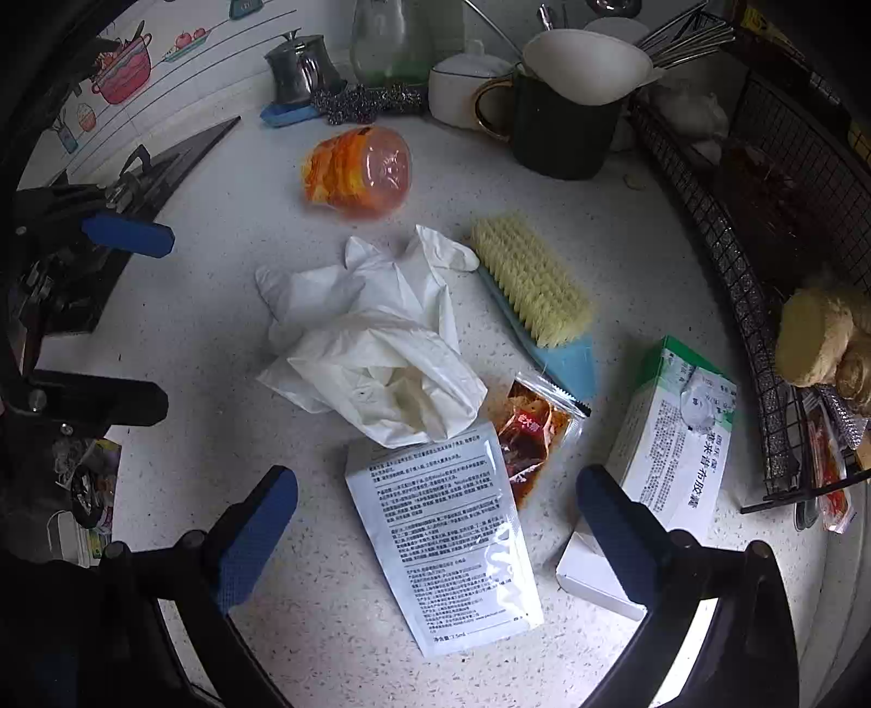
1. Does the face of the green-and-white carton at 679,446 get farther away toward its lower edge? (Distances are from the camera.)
No
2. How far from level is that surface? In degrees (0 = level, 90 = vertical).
5°
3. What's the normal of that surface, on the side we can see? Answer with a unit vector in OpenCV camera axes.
(-0.14, -0.47, -0.87)
